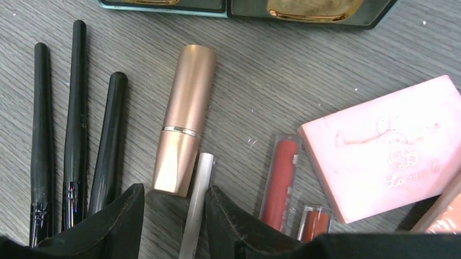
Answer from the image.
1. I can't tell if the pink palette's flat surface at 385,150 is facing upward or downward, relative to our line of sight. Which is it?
up
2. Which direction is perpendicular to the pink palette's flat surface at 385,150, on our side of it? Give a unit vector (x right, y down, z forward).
(0.00, -0.28, -0.96)
